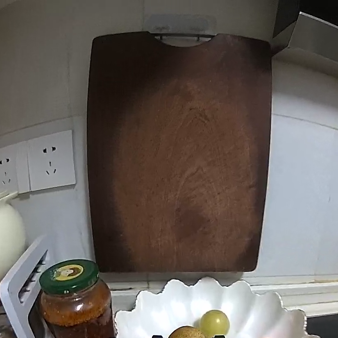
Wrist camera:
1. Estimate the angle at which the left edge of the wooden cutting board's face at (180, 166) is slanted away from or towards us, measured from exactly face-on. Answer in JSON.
{"direction": "towards", "degrees": 2}
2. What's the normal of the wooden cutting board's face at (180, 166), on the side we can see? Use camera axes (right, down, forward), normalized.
[0.00, 0.06, -1.00]
